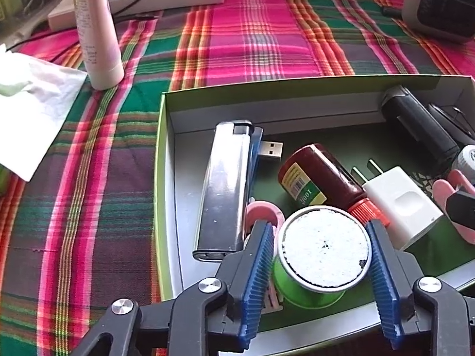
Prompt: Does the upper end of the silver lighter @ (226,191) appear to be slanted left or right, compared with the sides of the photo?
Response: Right

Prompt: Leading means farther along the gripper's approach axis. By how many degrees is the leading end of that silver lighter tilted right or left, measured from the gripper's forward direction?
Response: Left by 2°

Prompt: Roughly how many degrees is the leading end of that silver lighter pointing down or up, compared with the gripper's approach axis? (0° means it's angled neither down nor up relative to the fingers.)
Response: Up by 34°

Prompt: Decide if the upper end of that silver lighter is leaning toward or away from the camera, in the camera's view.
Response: Away

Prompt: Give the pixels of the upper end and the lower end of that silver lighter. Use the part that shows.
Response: (239,119) and (216,263)

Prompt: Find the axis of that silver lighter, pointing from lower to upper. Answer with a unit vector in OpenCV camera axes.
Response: [0.12, -0.82, 0.56]

